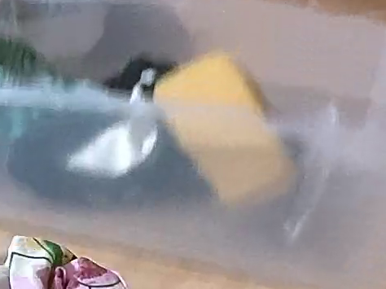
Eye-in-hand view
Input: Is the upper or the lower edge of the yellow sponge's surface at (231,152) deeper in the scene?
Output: the lower edge
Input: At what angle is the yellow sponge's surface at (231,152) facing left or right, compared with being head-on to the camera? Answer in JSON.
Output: {"direction": "left", "degrees": 10}
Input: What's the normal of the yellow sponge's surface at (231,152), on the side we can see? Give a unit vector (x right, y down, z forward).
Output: x=-0.20, y=0.55, z=-0.81
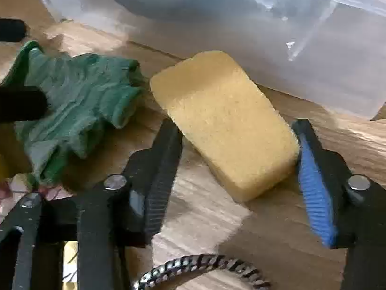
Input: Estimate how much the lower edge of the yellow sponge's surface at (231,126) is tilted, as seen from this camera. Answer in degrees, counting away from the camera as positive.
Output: -22
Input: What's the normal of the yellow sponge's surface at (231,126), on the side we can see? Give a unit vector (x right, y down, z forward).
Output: x=-0.16, y=-0.31, z=-0.94
